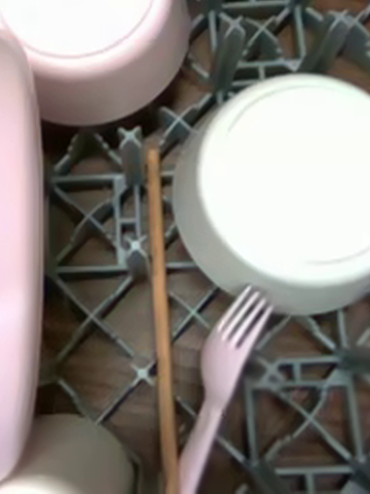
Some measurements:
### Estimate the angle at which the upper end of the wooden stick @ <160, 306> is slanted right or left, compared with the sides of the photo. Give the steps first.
Ends: upper <150, 142>; lower <171, 493>
Result: 3 degrees left

